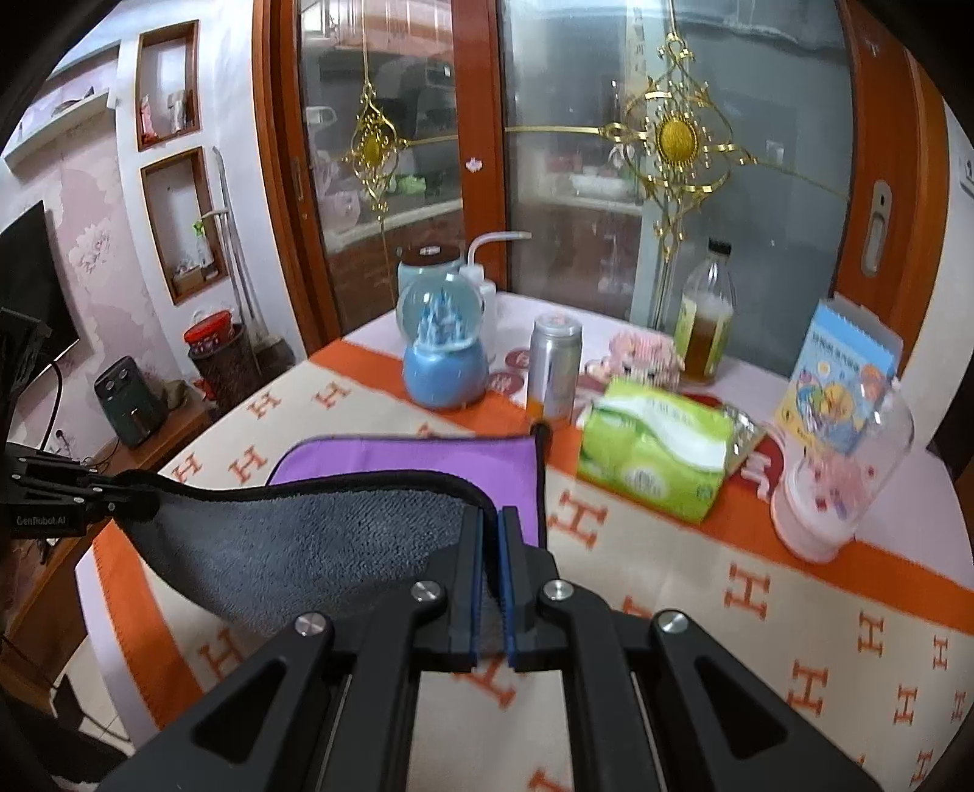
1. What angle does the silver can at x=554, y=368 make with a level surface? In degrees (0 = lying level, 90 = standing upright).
81°
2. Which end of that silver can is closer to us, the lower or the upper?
Upper
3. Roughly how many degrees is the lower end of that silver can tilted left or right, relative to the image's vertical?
6° left
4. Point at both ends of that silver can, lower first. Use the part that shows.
x=548, y=424 and x=559, y=313
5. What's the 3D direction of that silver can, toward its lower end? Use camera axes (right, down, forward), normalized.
[-0.01, 0.88, 0.47]
